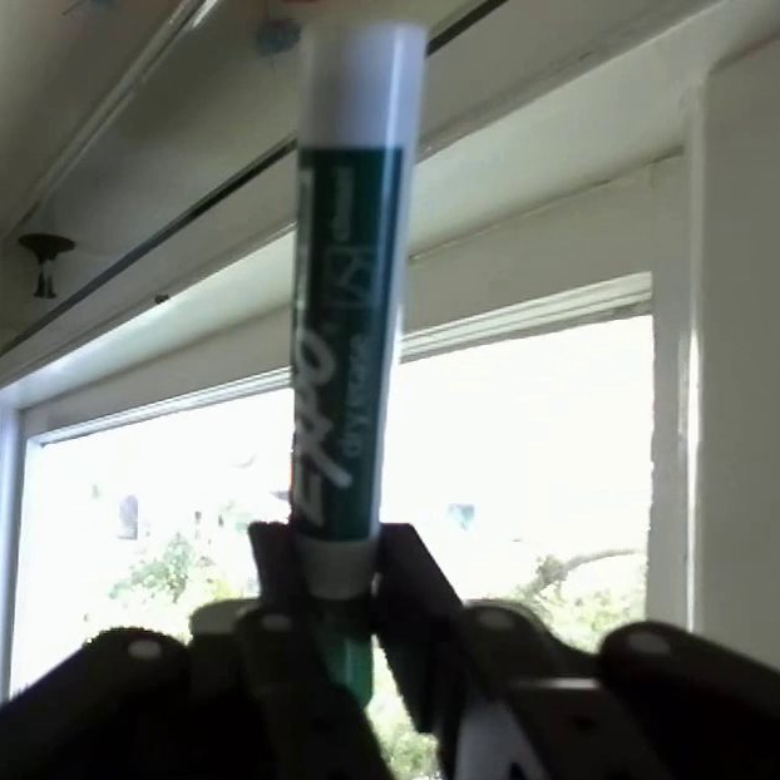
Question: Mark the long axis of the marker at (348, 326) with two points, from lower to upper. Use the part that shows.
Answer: (326, 602) and (372, 22)

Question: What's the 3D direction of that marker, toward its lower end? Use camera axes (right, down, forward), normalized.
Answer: [-0.09, 0.93, 0.35]

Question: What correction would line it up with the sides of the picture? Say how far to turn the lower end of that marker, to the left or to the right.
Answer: Turn it 5 deg right

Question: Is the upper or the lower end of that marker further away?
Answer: Lower

